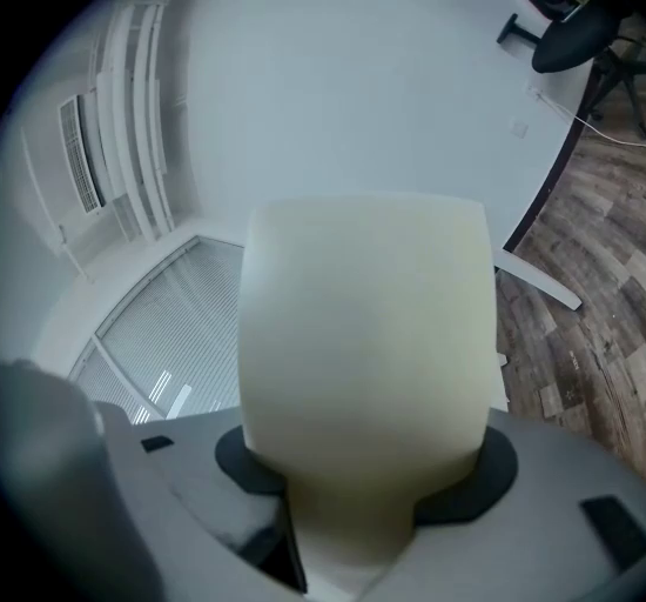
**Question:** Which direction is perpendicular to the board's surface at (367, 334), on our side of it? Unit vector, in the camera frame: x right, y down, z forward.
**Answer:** (-0.22, -0.02, -0.98)

